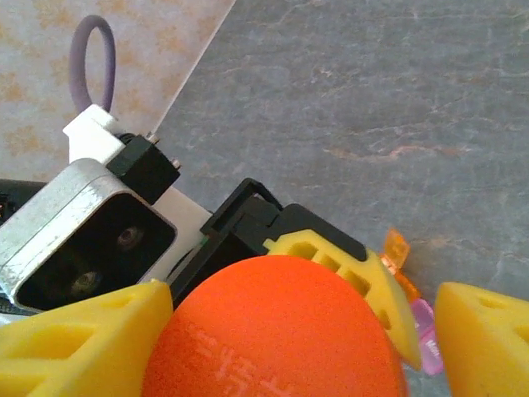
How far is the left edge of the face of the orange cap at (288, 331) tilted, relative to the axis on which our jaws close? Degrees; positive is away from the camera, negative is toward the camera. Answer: 5
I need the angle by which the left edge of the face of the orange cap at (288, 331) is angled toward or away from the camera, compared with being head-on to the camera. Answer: Away by 7 deg
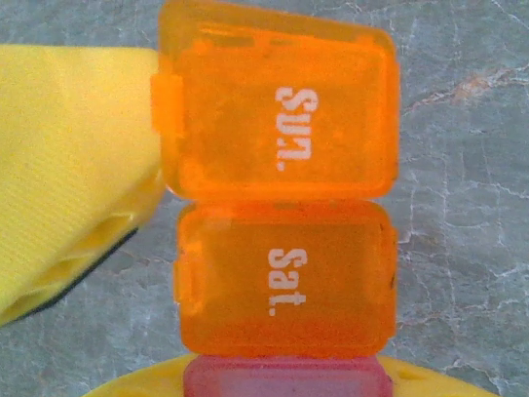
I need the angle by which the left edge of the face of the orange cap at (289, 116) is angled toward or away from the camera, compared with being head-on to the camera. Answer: 0 deg
